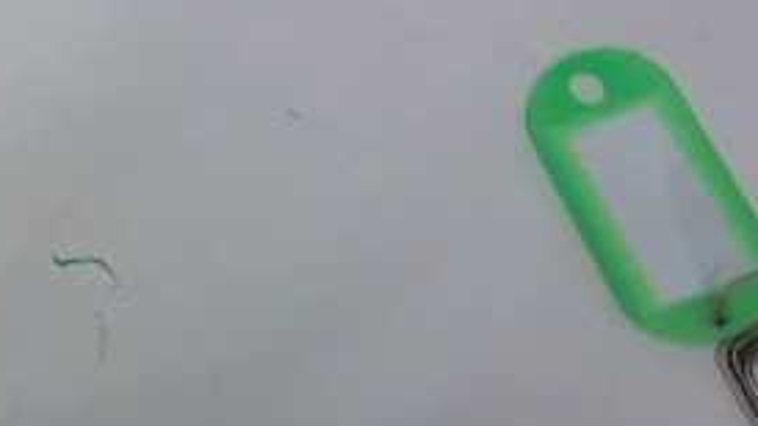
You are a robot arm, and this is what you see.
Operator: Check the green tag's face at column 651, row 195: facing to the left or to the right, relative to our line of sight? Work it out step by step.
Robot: Normal (right, down, forward): x=0.27, y=-0.31, z=-0.91
Result: Right.
